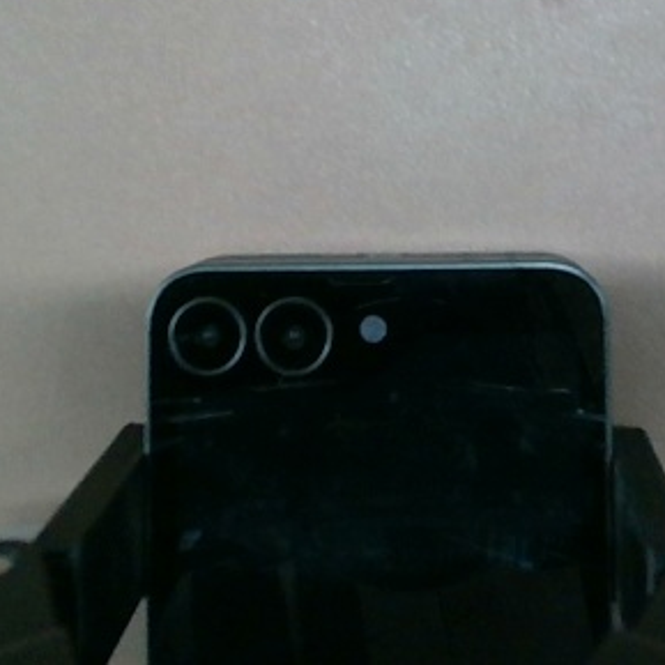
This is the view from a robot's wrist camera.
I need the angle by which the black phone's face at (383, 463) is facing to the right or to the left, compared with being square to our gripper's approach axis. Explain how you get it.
Normal (right, down, forward): (-0.11, 0.15, -0.98)
Fingers: (0.12, -0.31, 0.94)
Result: 1 degree right

